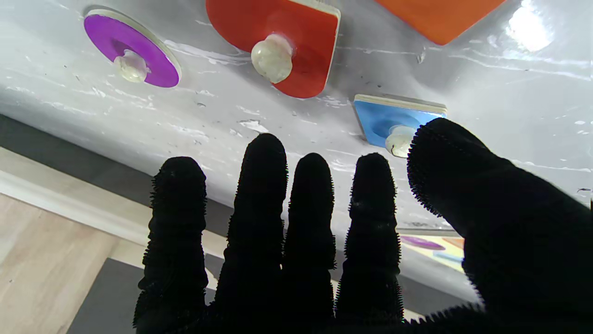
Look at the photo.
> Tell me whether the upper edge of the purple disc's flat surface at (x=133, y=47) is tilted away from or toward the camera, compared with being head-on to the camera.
Toward.
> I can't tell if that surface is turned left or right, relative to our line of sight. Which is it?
Left.
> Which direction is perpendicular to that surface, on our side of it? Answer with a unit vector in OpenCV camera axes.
x=-0.30, y=0.88, z=-0.38
